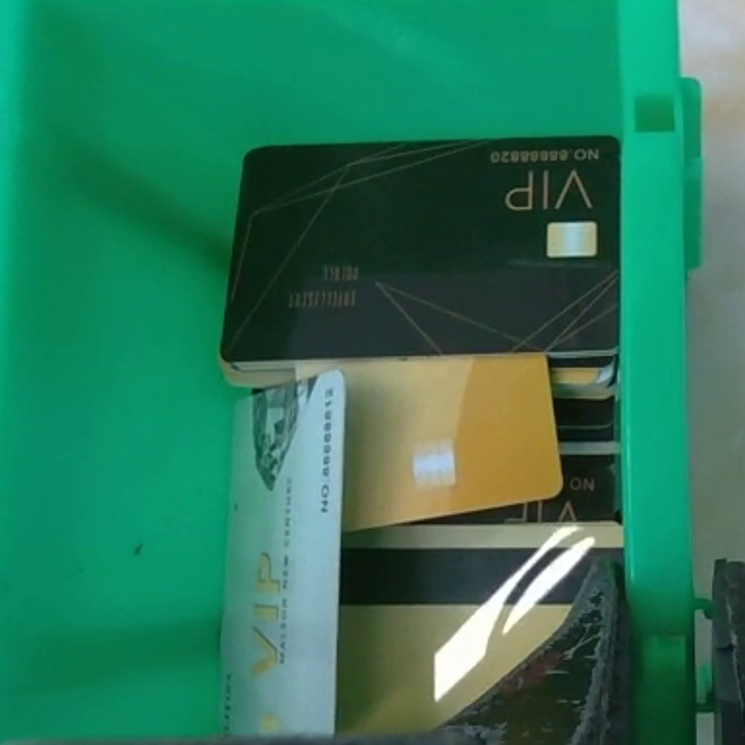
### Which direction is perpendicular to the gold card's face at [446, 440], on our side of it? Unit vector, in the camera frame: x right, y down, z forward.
(-0.38, -0.19, -0.90)

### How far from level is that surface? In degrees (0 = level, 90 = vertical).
3 deg.

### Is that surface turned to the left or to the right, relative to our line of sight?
To the left.

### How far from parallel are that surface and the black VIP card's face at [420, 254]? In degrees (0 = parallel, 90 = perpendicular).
4 deg.

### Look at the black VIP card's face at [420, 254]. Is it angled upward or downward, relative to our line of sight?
Upward.

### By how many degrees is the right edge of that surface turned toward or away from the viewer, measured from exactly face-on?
19 deg toward the viewer.

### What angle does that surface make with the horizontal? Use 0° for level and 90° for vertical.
4 deg.

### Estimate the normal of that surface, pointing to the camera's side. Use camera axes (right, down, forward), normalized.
(-0.36, -0.26, -0.90)

